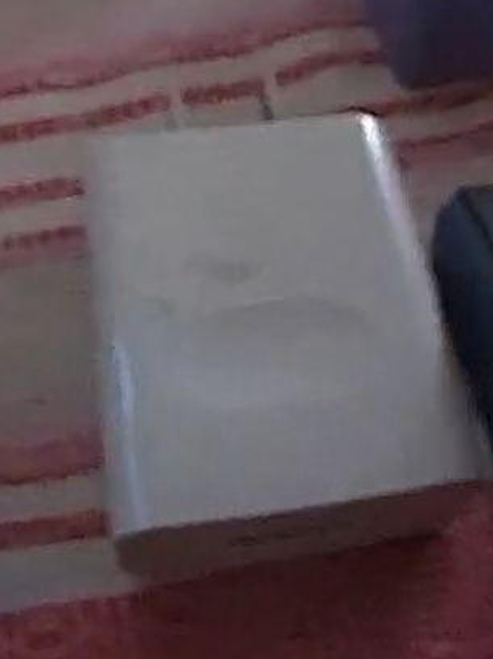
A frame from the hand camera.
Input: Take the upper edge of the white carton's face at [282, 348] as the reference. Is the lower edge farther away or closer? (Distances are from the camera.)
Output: Closer.
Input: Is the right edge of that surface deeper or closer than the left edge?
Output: Deeper.
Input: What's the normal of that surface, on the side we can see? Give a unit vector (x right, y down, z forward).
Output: x=0.10, y=-0.38, z=-0.92
